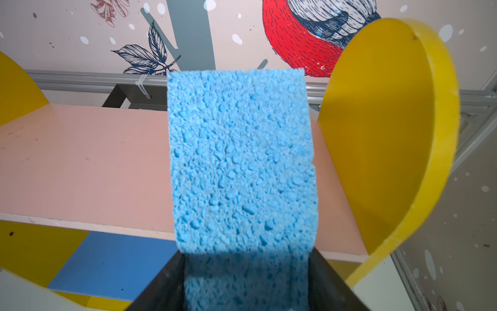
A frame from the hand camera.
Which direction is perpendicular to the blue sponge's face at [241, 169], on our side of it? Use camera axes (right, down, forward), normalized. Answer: x=-0.01, y=-0.08, z=-1.00
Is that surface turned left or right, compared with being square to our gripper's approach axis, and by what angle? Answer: left by 1°
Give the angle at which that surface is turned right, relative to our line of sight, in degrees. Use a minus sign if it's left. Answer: -3
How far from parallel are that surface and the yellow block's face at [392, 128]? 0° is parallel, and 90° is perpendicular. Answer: 86°
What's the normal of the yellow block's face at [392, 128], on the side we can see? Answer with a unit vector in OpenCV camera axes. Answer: x=-0.99, y=-0.08, z=0.08
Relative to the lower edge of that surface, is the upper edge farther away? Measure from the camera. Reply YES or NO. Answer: YES
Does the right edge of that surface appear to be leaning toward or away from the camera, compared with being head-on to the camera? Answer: toward
